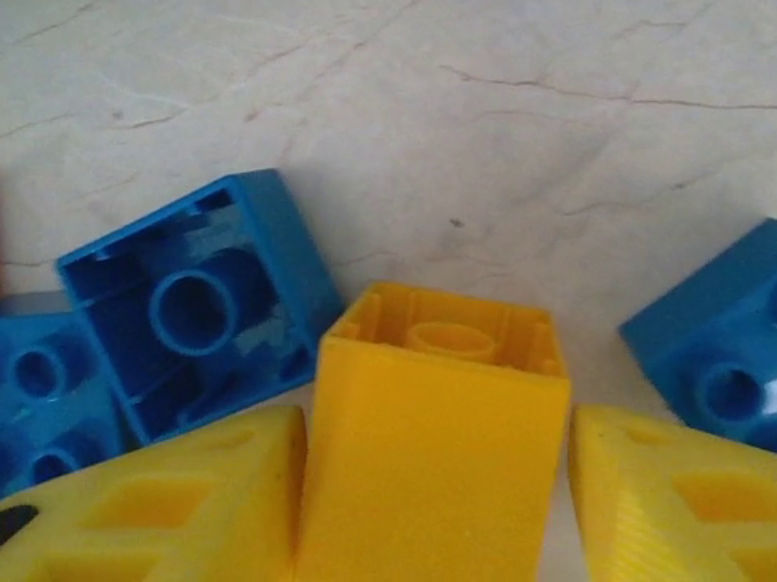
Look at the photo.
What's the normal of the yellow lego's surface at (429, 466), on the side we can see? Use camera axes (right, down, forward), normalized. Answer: x=-0.08, y=0.21, z=-0.98
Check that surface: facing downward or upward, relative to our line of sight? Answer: Down
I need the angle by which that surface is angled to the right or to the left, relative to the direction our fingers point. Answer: 1° left
